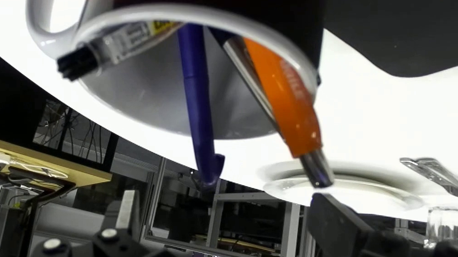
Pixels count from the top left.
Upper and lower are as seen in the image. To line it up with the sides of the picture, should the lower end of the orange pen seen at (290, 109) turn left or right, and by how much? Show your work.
Ends: lower (326, 186); upper (254, 32)
Result: turn it 25° left
